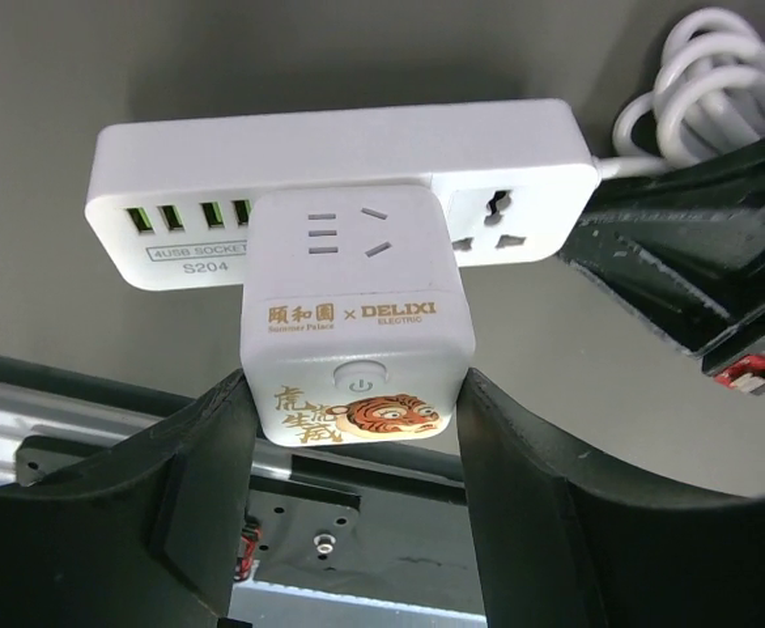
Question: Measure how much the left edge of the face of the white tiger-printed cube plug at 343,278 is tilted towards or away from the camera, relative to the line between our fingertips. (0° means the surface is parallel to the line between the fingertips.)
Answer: towards the camera by 2°

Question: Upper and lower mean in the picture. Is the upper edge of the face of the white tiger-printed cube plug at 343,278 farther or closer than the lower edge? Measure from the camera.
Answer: farther

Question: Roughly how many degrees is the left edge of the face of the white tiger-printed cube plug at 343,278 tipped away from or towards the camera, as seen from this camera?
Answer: 0°

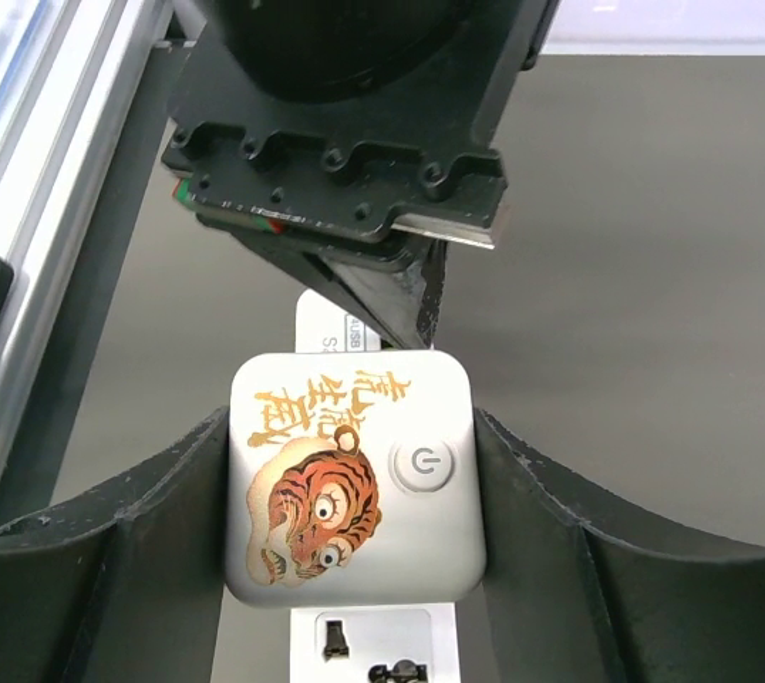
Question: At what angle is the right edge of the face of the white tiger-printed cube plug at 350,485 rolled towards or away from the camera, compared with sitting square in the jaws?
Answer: away from the camera by 2°

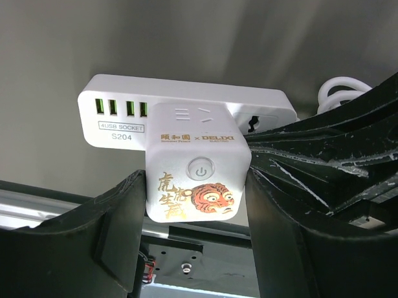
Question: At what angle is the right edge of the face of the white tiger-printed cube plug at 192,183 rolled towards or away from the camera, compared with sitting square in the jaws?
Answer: away from the camera by 8°

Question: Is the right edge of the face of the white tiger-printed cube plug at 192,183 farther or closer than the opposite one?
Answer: farther

